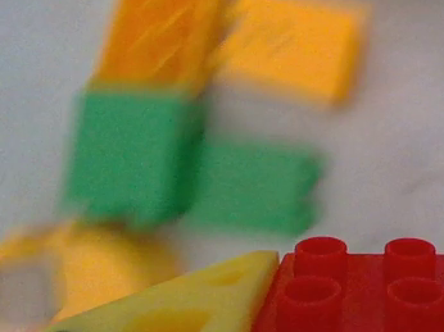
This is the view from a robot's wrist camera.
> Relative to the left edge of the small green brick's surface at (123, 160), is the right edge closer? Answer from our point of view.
Yes.
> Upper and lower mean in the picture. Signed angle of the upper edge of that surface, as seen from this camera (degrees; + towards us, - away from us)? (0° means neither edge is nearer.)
-2
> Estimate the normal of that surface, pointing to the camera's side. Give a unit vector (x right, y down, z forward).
x=-0.29, y=-0.02, z=-0.96
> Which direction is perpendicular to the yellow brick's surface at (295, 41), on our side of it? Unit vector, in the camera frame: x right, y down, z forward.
x=-0.32, y=-0.01, z=-0.95
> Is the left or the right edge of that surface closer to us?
The right edge.
